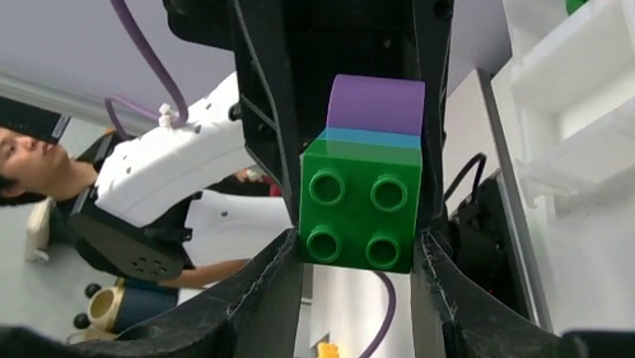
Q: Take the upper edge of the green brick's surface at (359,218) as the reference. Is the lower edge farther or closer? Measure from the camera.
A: Farther
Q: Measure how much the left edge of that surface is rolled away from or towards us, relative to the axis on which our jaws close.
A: Towards by 1°
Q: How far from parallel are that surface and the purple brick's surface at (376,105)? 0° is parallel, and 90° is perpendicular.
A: 37°
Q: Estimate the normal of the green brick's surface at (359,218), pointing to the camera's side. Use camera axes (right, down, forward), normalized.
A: [-0.11, 0.30, -0.95]
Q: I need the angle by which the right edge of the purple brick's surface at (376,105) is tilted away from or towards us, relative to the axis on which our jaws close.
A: Away by 1°
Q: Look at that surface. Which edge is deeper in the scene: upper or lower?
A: Upper
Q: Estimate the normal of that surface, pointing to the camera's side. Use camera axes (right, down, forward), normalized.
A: [-0.11, -0.34, -0.93]
